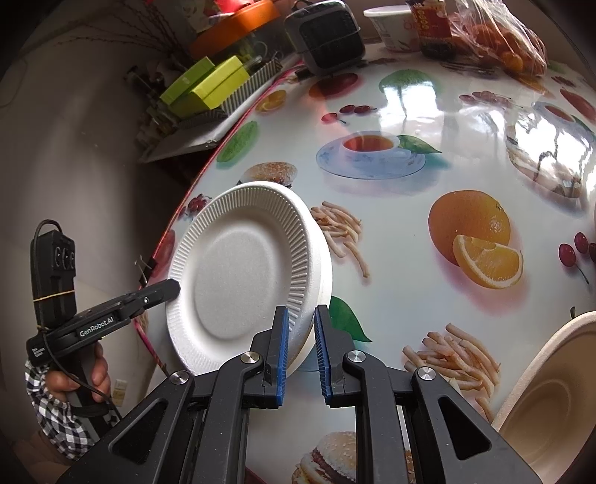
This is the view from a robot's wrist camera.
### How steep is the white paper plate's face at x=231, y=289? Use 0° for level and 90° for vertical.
4°

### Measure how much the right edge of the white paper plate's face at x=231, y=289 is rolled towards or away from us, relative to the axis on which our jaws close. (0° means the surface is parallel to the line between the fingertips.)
29° towards

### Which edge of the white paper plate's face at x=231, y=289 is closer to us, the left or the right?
Right

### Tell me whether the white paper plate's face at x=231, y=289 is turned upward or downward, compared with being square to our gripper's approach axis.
Up

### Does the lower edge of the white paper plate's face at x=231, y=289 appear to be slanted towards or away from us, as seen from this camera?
Towards

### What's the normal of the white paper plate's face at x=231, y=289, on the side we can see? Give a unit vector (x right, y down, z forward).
[-0.48, -0.37, -0.80]

